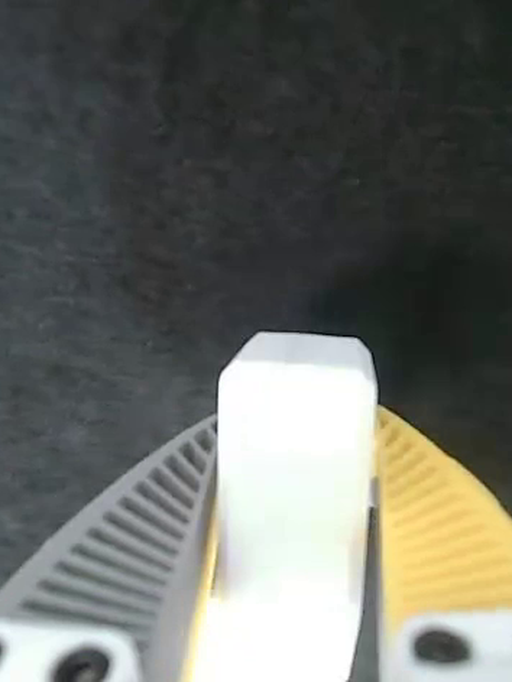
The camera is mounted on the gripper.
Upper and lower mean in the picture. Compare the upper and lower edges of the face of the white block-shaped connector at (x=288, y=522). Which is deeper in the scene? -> lower
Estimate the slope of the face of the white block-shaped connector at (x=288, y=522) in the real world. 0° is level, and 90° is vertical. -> 15 degrees
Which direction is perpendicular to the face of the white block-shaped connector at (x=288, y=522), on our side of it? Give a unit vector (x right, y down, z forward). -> x=-0.13, y=0.12, z=-0.98
